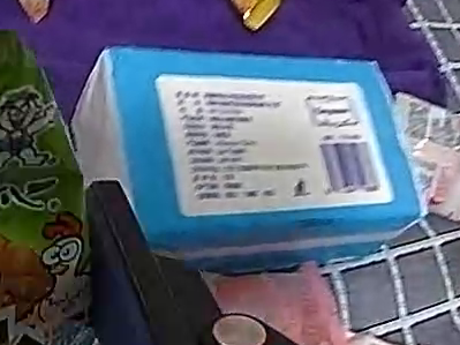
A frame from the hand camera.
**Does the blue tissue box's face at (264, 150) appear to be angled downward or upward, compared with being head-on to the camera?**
upward

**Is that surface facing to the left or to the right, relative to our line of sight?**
to the right

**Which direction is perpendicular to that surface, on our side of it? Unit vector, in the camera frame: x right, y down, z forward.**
[0.45, -0.43, -0.78]

